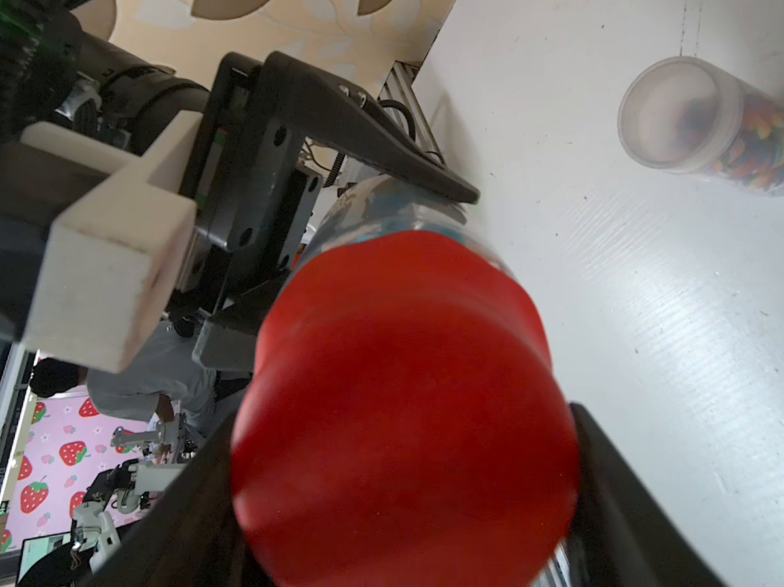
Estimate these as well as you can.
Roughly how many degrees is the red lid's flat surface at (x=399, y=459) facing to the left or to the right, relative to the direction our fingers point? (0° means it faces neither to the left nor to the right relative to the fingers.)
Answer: 3 degrees right
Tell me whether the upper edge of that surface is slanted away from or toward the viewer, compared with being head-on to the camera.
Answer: Toward
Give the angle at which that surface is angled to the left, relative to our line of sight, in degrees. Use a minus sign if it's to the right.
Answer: -4
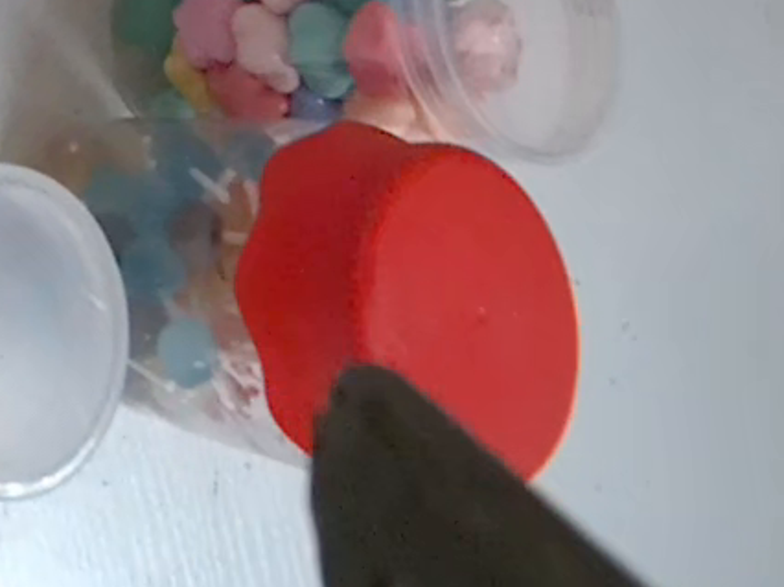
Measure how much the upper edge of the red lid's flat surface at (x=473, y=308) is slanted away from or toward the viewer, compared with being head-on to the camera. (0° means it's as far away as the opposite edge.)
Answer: 5 degrees toward
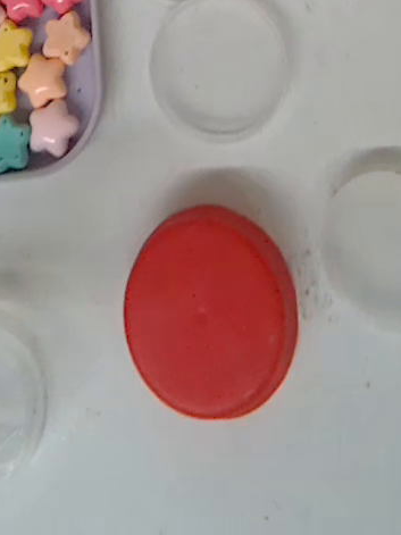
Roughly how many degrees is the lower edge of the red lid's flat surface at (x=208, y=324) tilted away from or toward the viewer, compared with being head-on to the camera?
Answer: 5 degrees away
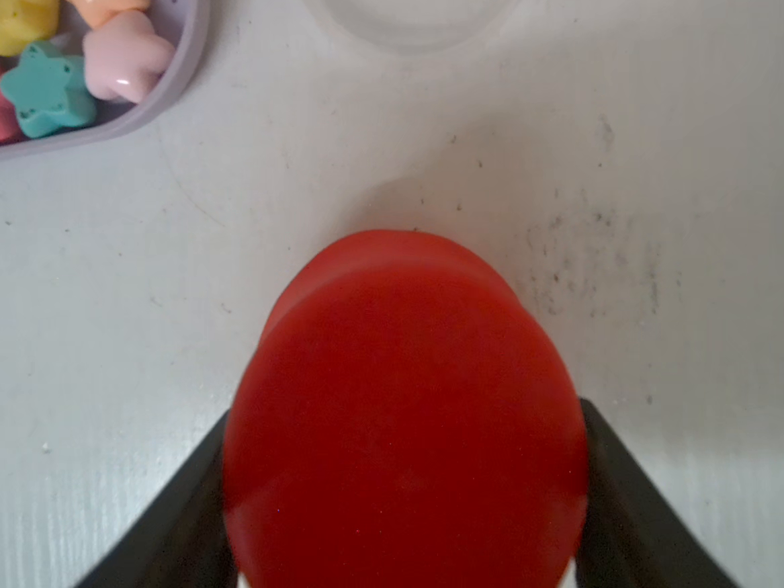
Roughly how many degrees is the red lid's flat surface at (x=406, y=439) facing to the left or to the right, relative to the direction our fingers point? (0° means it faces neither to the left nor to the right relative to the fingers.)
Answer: 4 degrees right
